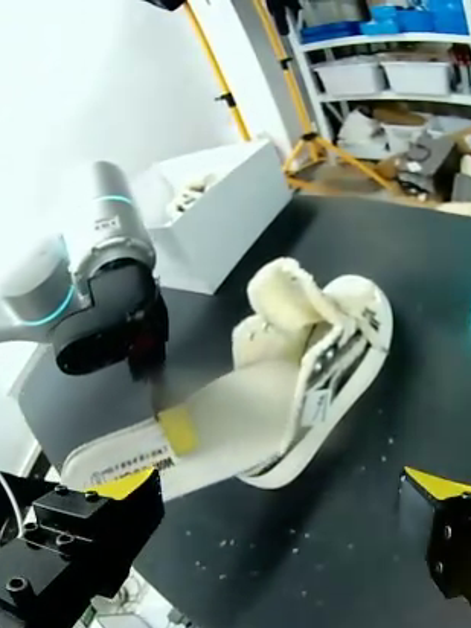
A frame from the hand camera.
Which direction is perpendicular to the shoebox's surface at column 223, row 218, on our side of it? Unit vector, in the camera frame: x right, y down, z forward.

(0.75, 0.19, -0.63)

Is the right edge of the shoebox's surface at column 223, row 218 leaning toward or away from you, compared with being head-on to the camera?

away

